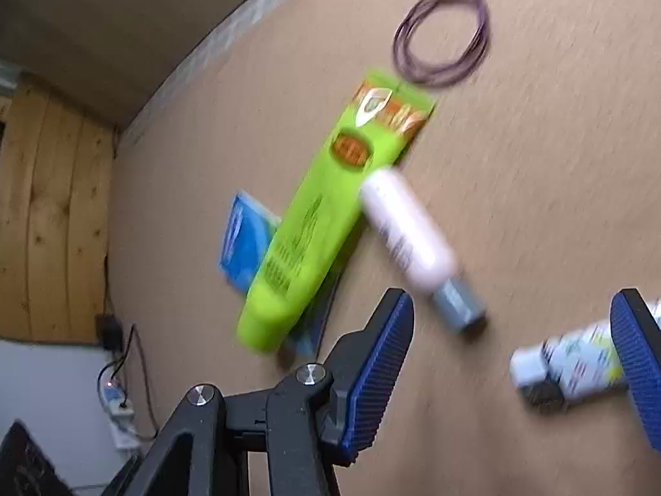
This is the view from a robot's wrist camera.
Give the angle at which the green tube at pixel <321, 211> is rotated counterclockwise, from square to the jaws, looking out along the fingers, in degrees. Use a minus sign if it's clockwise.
-33
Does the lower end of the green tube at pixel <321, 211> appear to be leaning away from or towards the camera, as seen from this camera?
away
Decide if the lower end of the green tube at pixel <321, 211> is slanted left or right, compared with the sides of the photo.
left
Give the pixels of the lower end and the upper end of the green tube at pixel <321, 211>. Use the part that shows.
<254, 350> and <404, 79>
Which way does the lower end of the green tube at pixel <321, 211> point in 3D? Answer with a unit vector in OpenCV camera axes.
x=-0.48, y=0.84, z=0.24
